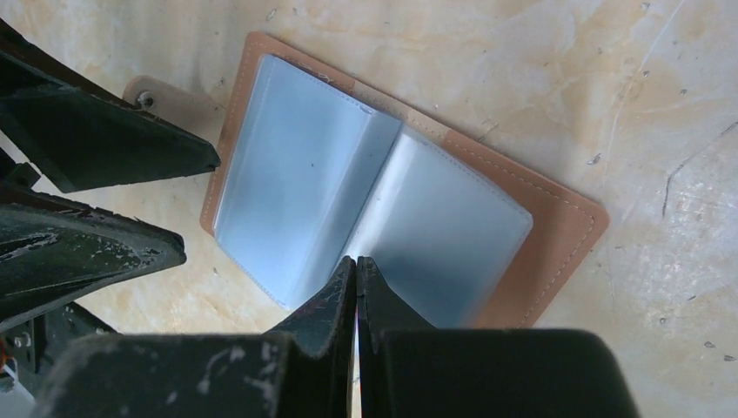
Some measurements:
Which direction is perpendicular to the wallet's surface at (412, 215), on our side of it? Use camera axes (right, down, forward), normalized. (-0.47, 0.13, -0.87)
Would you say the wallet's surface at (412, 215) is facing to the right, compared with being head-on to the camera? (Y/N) N
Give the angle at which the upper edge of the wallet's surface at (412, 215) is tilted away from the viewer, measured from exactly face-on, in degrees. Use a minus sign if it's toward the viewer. -9
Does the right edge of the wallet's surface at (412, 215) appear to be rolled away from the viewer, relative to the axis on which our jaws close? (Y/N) N
